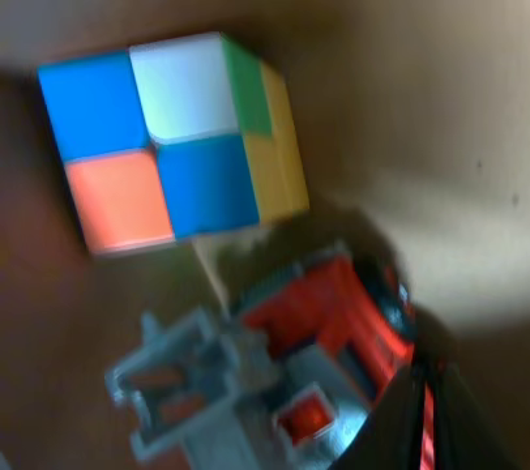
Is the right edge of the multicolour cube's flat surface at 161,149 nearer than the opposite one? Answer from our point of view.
yes
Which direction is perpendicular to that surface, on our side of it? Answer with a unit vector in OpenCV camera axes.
[-0.32, 0.15, -0.93]
